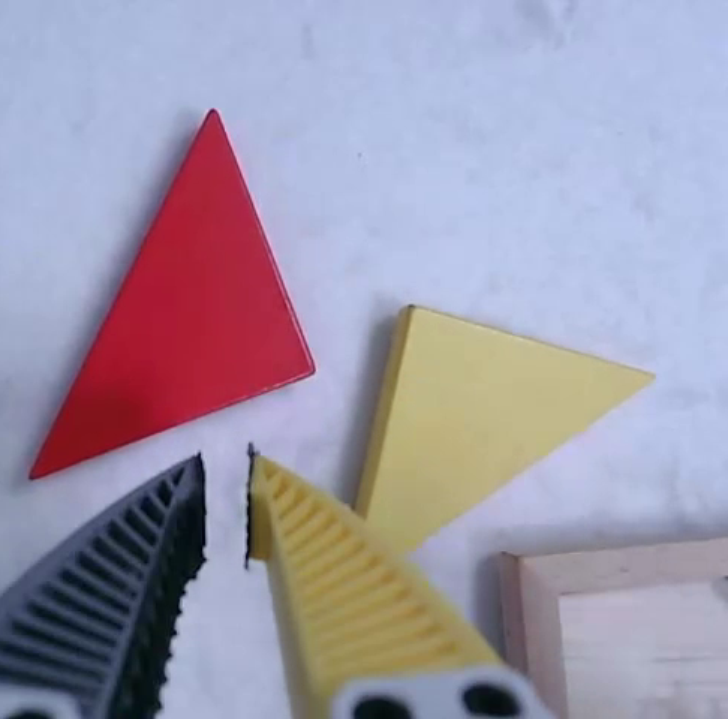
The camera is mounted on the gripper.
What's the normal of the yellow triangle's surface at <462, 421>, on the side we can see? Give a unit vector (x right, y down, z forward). [0.33, -0.10, -0.94]
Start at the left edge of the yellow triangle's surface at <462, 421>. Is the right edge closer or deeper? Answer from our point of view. deeper
